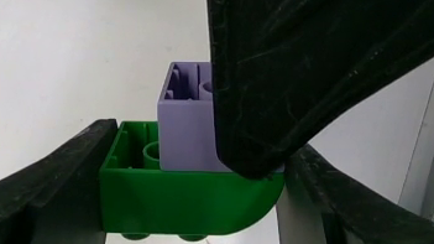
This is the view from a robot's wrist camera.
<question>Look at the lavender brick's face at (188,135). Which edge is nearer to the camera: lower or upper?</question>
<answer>the upper edge</answer>
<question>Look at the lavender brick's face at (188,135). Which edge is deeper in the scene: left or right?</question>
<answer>the left edge</answer>
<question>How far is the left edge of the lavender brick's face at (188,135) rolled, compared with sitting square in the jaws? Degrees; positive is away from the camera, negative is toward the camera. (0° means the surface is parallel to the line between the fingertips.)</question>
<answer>6</answer>
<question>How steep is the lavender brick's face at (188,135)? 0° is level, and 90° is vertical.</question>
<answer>38 degrees</answer>
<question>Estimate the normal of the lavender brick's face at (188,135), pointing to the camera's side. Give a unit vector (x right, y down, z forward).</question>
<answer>(-0.10, 0.37, -0.92)</answer>
